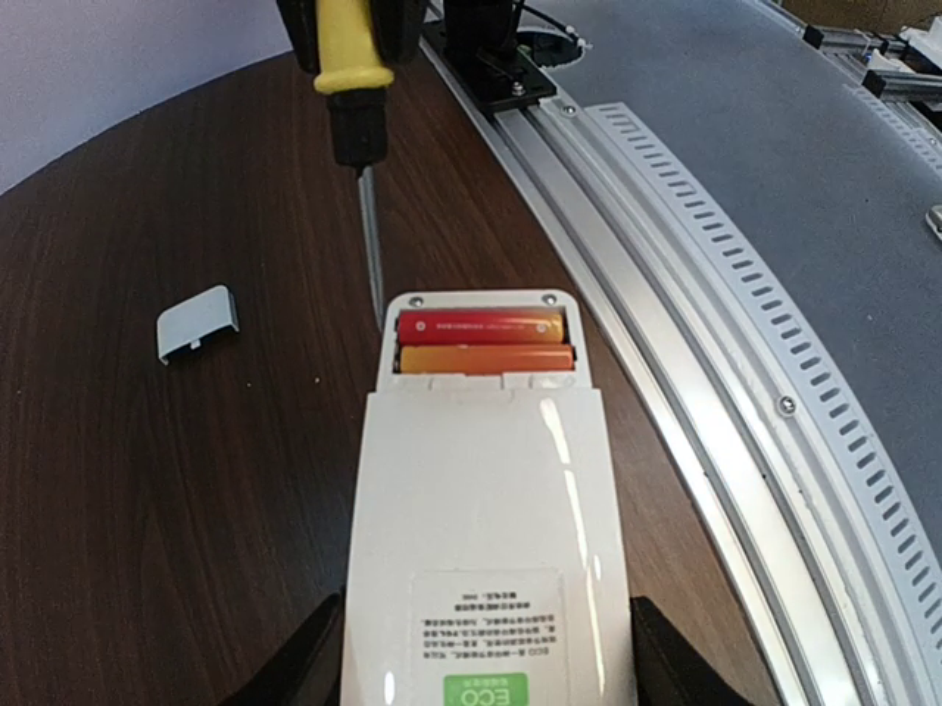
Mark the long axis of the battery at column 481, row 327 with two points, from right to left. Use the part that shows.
column 564, row 325 and column 398, row 329
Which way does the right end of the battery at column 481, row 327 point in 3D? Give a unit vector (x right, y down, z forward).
x=1.00, y=-0.03, z=0.01
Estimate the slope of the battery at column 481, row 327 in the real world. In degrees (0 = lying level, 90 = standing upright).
3°.
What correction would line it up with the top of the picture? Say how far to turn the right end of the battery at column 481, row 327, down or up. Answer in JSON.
{"turn": "down", "degrees": 1}
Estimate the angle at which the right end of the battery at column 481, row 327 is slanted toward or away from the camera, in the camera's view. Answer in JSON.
{"direction": "away", "degrees": 2}
